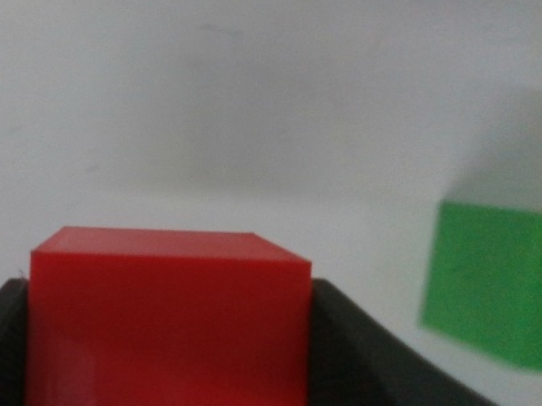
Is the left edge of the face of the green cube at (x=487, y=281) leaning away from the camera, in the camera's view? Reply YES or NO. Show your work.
Normal (right, down, forward): [-0.92, -0.20, -0.33]
Result: YES
